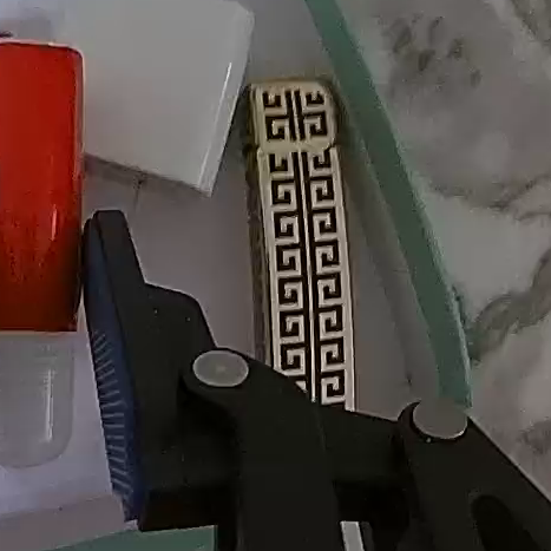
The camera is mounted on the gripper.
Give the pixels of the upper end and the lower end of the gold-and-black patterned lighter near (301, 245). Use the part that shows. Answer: (282, 79) and (309, 410)
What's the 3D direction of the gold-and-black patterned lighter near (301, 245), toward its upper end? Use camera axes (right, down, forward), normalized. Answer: x=-0.09, y=-1.00, z=0.01
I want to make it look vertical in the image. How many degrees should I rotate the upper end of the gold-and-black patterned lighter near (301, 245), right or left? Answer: Turn it right by 5 degrees.
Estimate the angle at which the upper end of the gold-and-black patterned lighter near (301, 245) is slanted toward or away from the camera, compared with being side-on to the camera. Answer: Away from the camera by 3 degrees.
